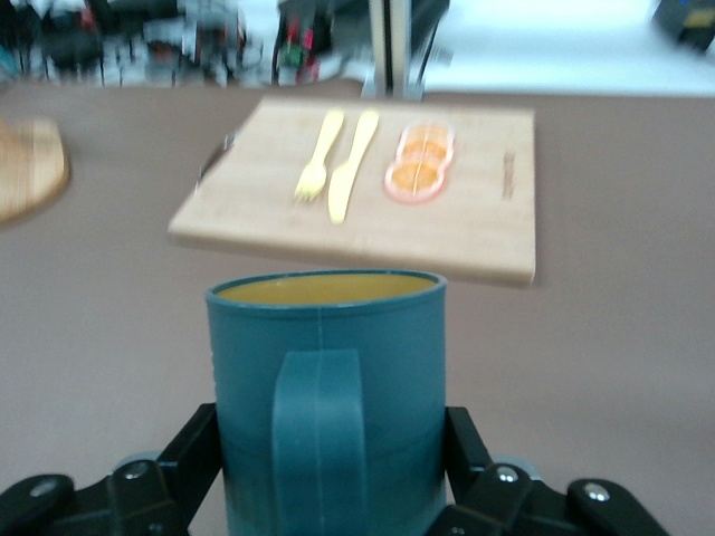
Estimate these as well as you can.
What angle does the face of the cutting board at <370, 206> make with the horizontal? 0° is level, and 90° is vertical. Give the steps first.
Normal (right, down, forward): x=-0.10, y=-0.65, z=-0.75
Up: x=-0.09, y=-0.67, z=-0.74
Result: 1 deg
